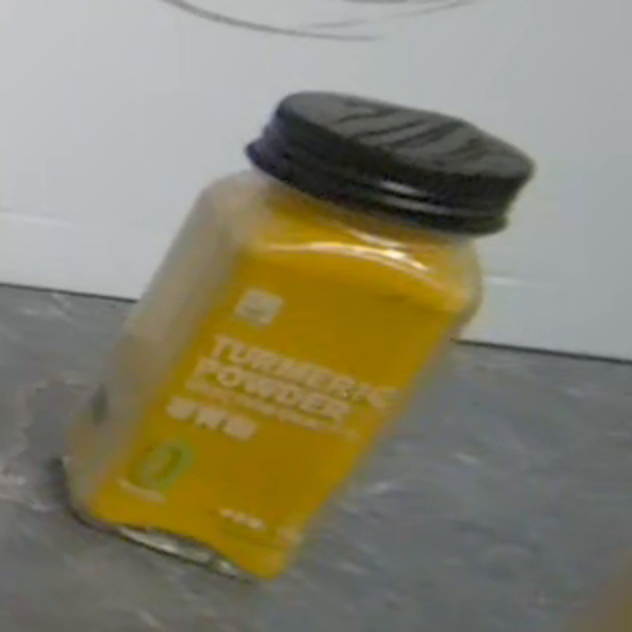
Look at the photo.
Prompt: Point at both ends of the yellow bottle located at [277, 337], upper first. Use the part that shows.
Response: [406, 106] and [159, 551]

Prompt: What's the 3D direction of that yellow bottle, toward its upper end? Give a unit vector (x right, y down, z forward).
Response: x=0.37, y=-0.88, z=-0.31

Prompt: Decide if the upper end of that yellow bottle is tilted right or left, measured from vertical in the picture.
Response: Right.

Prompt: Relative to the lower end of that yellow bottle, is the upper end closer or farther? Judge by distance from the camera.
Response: Closer.

